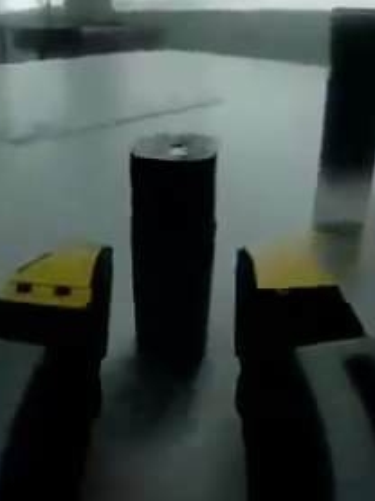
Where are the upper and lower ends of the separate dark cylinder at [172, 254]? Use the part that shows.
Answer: [173, 134] and [169, 372]
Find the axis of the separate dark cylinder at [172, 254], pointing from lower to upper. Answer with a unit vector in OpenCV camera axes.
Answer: x=0.02, y=-0.82, z=-0.58
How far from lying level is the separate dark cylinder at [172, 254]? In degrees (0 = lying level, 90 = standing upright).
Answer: 90°
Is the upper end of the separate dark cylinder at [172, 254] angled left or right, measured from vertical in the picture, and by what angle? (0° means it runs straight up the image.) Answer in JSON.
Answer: {"direction": "right", "degrees": 1}
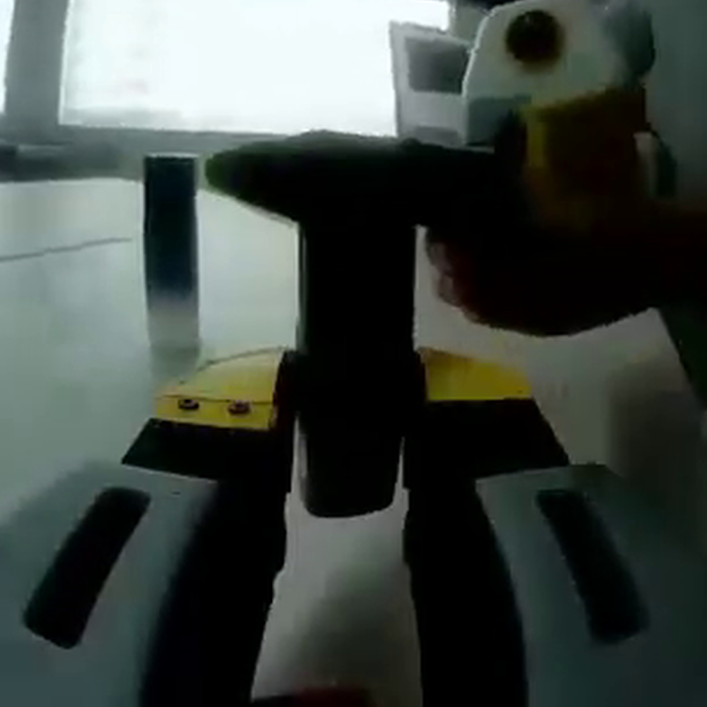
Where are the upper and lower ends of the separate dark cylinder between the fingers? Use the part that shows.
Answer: [357, 223] and [350, 517]
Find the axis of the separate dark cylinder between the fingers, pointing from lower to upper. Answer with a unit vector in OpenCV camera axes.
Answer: x=0.01, y=-0.94, z=-0.34
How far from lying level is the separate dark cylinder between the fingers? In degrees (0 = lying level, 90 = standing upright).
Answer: 84°
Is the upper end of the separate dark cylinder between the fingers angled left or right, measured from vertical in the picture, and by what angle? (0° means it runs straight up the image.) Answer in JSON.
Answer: {"direction": "right", "degrees": 1}
